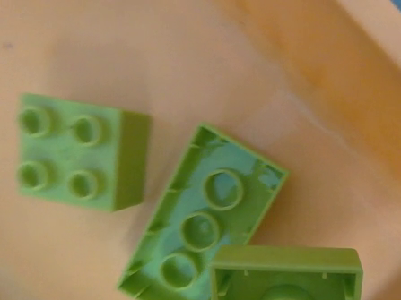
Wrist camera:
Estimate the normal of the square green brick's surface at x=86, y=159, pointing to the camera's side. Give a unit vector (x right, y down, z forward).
[-0.28, 0.04, -0.96]
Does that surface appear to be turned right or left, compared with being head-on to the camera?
left
